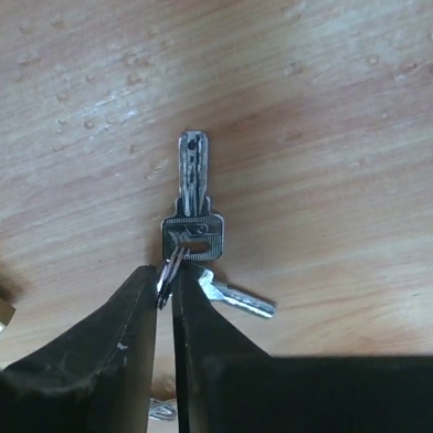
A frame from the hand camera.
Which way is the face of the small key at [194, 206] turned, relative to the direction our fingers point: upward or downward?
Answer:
Up
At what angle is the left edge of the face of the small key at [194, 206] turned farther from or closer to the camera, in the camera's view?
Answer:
7° farther
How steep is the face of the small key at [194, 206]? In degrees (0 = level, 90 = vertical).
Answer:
4°
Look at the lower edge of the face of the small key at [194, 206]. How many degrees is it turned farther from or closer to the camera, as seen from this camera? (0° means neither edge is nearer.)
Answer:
30° farther
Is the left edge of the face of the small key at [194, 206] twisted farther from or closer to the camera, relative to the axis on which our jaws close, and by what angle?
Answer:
7° farther
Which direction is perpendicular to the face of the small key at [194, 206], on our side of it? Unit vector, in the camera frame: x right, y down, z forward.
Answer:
(-0.07, 0.51, -0.86)
